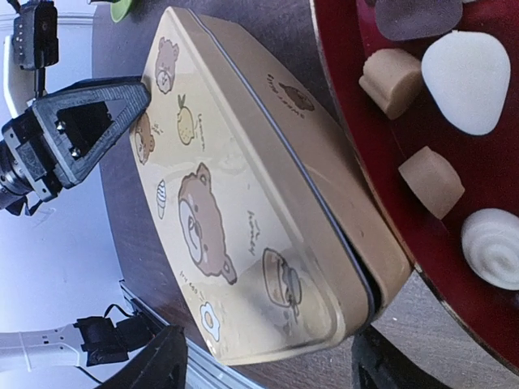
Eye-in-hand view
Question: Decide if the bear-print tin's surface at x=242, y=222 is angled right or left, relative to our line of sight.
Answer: Left

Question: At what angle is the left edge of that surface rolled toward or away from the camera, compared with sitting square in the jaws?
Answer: 48° away

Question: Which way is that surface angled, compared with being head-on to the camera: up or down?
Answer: Down

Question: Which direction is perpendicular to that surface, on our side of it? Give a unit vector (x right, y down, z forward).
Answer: x=-0.76, y=0.14, z=-0.64

